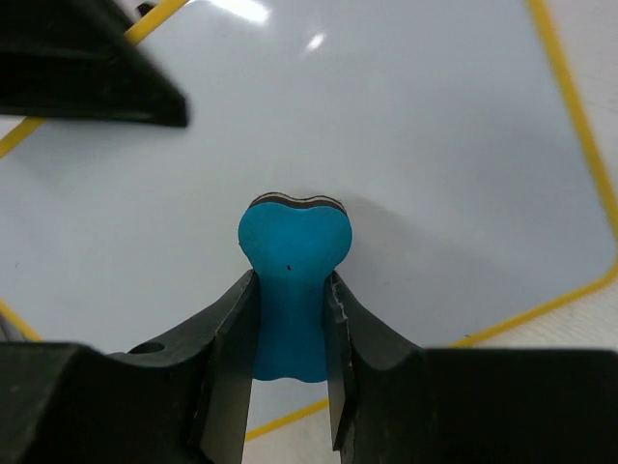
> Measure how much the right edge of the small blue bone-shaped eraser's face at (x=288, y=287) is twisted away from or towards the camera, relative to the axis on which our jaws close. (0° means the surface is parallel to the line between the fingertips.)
Away from the camera by 1°.
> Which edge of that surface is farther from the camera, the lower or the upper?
The lower edge.
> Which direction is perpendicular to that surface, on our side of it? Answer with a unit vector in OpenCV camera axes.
[0.02, 0.28, -0.96]
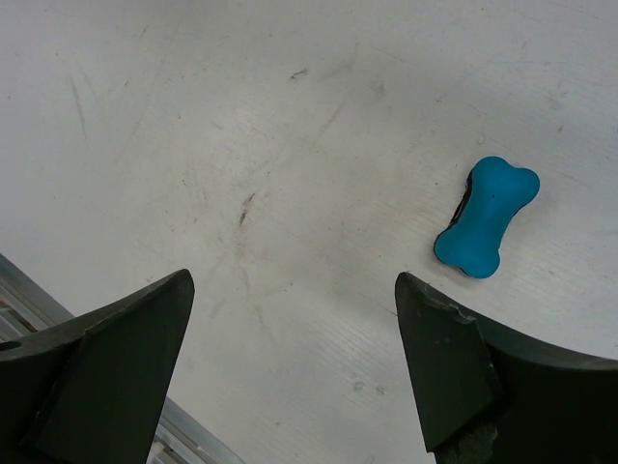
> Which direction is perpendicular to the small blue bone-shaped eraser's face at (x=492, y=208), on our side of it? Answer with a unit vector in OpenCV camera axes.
[-0.28, -0.08, -0.96]
